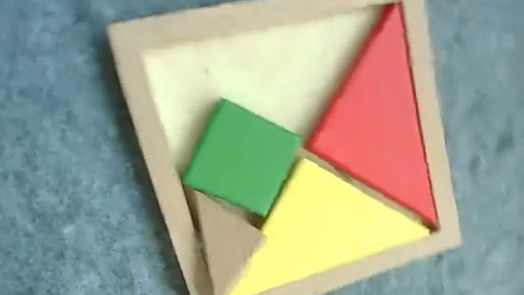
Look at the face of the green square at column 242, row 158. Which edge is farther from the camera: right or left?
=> Right.
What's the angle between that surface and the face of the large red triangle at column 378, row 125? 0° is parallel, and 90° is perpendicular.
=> 2 degrees.
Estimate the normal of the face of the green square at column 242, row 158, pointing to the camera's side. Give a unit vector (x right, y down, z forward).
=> (0.20, 0.03, -0.98)
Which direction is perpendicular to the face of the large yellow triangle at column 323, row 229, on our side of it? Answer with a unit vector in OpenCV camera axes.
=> (0.20, 0.03, -0.98)
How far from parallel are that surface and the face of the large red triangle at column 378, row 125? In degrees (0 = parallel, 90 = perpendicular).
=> 2 degrees.
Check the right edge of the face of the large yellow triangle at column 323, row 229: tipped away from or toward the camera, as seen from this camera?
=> Away.
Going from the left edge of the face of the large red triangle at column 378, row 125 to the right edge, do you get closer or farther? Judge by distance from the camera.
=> Farther.
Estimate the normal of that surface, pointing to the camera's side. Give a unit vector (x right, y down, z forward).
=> (0.23, 0.01, -0.97)
